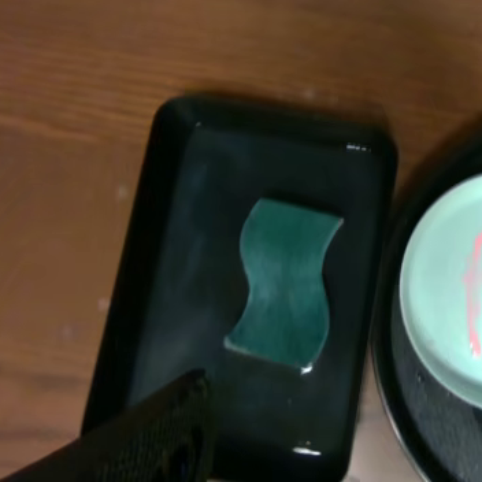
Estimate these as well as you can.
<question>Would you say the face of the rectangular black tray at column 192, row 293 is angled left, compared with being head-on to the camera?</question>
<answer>yes</answer>
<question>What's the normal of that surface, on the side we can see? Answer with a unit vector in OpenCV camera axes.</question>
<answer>(-0.27, -0.12, -0.95)</answer>
